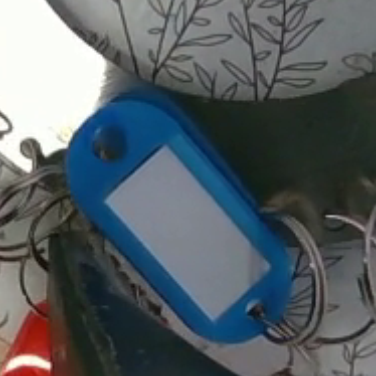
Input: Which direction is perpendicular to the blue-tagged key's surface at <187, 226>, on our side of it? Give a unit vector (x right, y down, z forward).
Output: x=0.07, y=0.25, z=-0.97
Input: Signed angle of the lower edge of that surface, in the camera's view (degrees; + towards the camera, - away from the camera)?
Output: -17
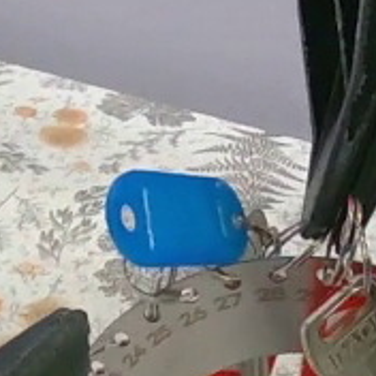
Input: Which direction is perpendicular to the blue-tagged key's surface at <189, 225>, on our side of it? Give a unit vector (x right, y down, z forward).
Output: x=0.53, y=-0.15, z=-0.83
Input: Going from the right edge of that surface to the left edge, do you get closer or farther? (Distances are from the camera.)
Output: Closer.
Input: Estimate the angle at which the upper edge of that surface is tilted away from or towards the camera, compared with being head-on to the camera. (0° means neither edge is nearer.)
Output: Away from the camera by 8°.
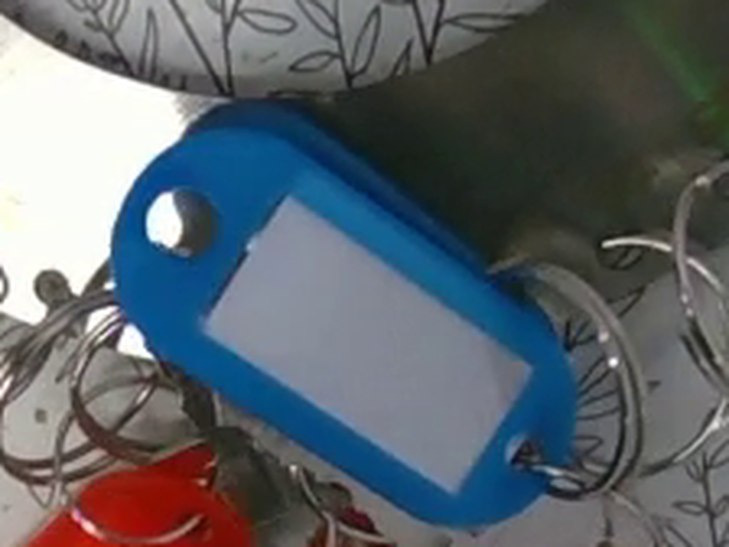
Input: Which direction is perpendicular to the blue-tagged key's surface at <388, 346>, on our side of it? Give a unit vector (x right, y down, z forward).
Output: x=0.31, y=-0.01, z=-0.95
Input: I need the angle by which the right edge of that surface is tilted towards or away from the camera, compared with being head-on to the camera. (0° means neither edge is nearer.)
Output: Away from the camera by 19°.
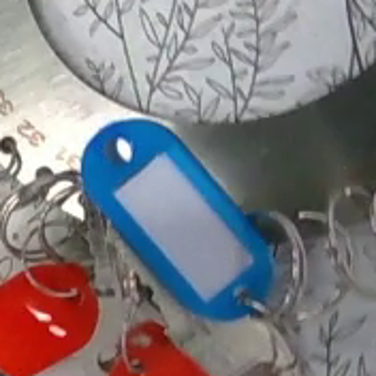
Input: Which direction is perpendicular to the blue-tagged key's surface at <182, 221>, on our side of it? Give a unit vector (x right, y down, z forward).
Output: x=0.26, y=-0.12, z=-0.96
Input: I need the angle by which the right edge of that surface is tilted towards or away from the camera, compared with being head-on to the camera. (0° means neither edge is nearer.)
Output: Away from the camera by 15°.
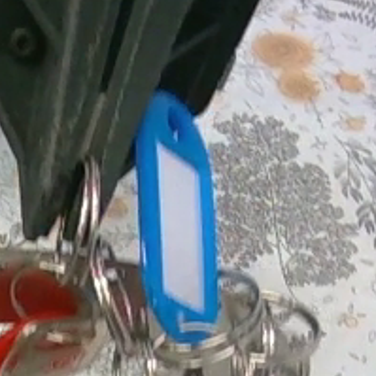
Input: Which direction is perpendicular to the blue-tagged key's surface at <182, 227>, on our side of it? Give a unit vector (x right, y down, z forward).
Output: x=0.73, y=-0.34, z=-0.59
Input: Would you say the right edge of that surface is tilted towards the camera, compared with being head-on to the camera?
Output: No.
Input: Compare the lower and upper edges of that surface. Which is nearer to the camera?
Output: The lower edge.
